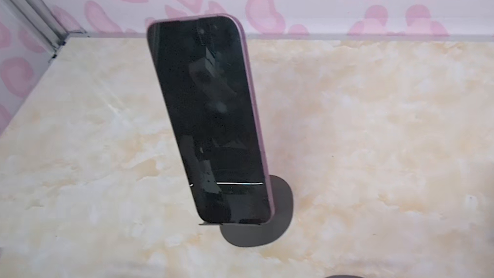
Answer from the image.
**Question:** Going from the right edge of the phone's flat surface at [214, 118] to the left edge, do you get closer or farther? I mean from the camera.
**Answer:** farther

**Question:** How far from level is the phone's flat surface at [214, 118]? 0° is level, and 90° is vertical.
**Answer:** 55 degrees

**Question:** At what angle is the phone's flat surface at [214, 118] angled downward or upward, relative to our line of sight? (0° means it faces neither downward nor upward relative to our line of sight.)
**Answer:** 15 degrees down

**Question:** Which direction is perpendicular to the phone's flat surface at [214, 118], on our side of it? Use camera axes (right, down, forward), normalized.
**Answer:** [-0.37, 0.26, -0.89]

